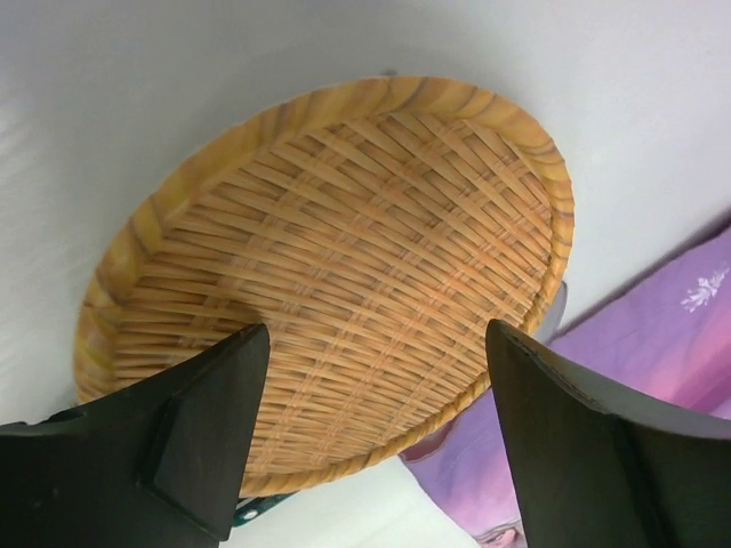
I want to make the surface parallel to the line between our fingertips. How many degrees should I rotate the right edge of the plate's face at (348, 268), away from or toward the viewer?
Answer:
turn it 25 deg toward the viewer
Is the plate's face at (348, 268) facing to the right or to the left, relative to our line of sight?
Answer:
right
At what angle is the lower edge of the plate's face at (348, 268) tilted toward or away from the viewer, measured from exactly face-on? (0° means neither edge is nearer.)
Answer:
36 deg away
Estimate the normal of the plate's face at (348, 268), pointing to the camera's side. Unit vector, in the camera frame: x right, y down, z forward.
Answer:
[0.40, 0.55, -0.73]
